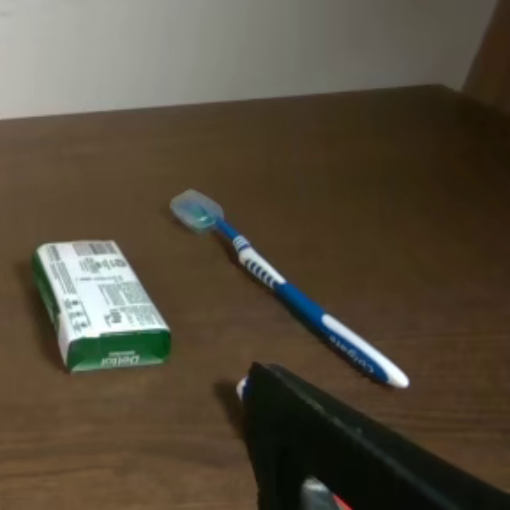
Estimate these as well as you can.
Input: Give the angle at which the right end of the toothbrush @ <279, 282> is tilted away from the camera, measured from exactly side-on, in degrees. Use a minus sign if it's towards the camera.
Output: -37
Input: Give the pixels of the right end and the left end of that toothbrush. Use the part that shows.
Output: <400, 391> and <180, 193>
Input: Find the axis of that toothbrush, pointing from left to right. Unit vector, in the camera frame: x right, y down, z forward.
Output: [0.55, 0.55, -0.62]
